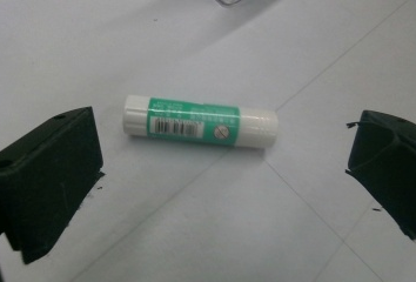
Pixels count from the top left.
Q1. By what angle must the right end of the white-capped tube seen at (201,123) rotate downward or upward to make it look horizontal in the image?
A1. turn it 6 degrees upward

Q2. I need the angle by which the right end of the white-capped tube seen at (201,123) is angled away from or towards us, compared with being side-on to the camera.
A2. 5 degrees away from us

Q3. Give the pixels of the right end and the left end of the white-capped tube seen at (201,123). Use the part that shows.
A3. (277,132) and (123,114)

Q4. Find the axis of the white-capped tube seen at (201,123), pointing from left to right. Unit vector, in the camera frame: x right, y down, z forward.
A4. [0.99, 0.11, 0.11]

